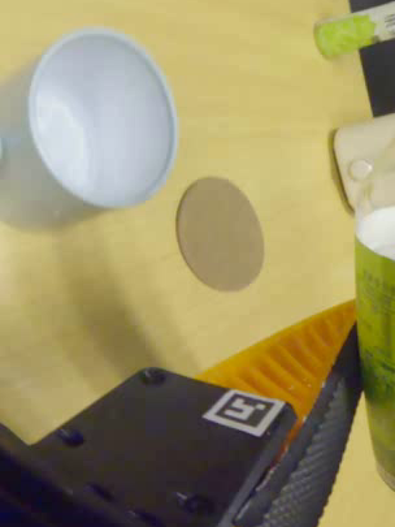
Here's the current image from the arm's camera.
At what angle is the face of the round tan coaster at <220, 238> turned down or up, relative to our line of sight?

up by 4°

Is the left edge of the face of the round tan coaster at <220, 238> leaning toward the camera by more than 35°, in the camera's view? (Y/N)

Y

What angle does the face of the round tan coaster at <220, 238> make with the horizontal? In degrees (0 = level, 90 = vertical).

3°

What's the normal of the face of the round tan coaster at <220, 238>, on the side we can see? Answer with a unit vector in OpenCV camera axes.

[0.74, -0.01, -0.67]

